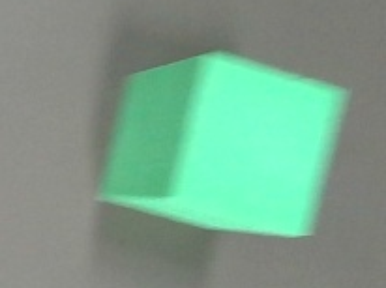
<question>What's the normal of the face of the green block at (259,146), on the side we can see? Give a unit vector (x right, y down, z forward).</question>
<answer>x=0.55, y=-0.05, z=-0.84</answer>
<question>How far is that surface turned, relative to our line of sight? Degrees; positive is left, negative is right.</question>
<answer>-37</answer>
